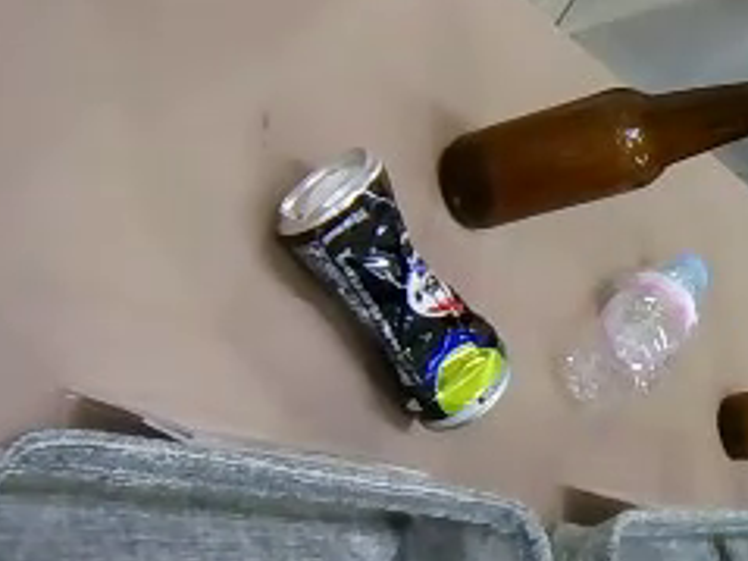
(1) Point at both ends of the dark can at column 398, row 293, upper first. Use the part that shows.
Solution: column 312, row 173 and column 487, row 411
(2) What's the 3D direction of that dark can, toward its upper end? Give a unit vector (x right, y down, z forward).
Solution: (-0.54, -0.70, -0.47)
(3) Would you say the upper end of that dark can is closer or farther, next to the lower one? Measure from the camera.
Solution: closer
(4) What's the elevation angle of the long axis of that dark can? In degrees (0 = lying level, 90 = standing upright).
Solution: 2 degrees
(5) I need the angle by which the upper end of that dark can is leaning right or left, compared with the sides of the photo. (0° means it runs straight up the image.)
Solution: left by 36 degrees
